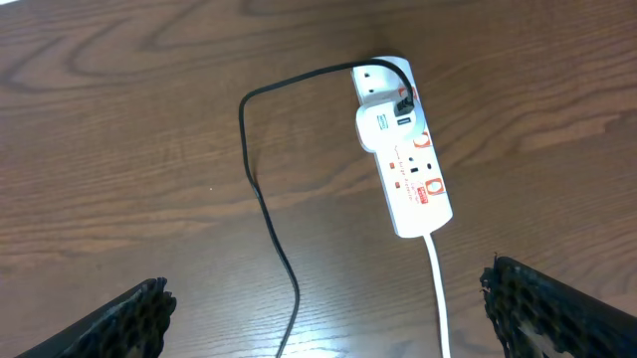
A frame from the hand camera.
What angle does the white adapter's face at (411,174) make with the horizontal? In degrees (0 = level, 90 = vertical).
2°
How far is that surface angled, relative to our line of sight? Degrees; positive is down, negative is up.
-3
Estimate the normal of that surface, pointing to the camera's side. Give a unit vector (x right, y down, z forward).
(-0.06, -0.03, -1.00)
